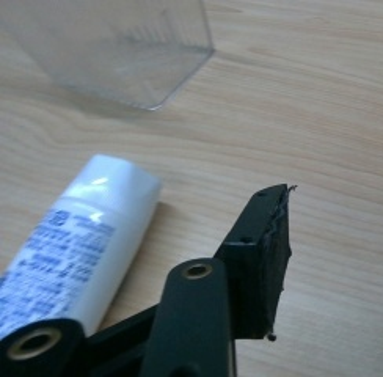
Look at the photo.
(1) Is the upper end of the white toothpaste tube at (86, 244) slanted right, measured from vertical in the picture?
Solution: yes
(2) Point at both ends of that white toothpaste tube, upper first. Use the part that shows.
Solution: (130, 162) and (32, 343)
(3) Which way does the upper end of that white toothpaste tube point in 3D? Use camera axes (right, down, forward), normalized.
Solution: (0.35, -0.88, 0.33)
